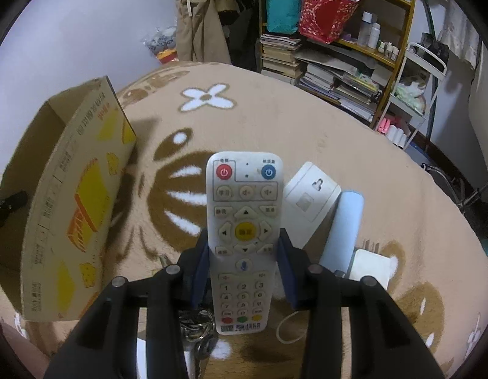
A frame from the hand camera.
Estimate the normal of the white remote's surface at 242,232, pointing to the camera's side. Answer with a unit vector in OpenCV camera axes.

[0.10, 0.11, -0.99]

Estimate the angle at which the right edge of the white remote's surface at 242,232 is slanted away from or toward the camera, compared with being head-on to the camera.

6° away

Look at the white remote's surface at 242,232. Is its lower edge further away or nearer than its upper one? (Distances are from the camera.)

further away

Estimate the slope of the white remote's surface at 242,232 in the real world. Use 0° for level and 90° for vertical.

35°

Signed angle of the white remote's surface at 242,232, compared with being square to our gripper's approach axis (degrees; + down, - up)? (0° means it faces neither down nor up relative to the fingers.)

-10

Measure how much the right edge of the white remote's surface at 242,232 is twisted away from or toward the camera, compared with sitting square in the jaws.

5° away

